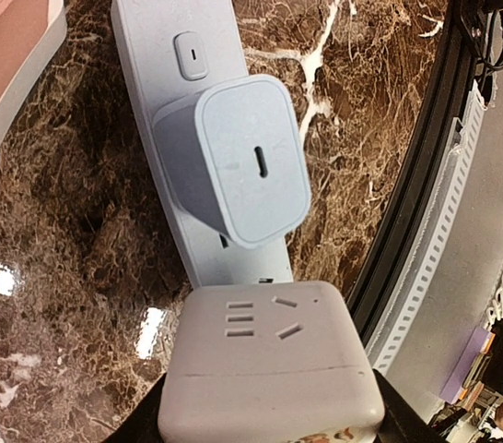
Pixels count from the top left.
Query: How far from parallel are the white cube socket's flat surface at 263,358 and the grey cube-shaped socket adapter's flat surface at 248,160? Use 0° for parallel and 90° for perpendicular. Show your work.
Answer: Normal (right, down, forward): x=-0.04, y=-0.92, z=-0.39
Other normal: x=0.48, y=0.20, z=-0.85
Result: 83°
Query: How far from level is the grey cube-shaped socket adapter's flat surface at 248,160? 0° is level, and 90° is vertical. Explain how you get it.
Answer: Normal (right, down, forward): x=0.48, y=0.20, z=-0.85
Up: x=0.50, y=0.22, z=-0.84
Result: 2°
